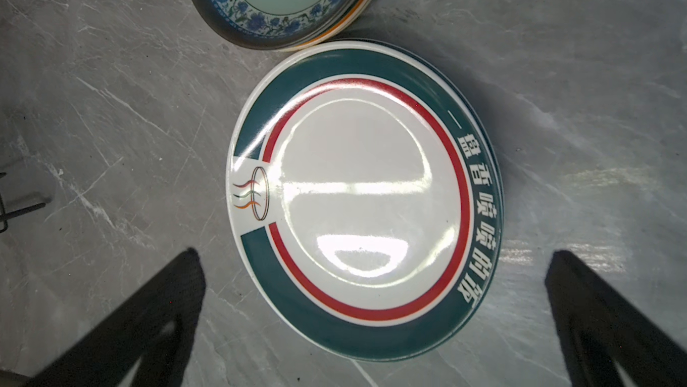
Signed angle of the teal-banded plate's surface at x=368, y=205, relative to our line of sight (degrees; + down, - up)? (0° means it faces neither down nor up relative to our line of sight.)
22
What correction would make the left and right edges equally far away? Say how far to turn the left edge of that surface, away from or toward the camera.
Turn it 22 degrees toward the camera
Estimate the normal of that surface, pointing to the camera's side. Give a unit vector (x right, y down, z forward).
x=-0.41, y=0.32, z=-0.85
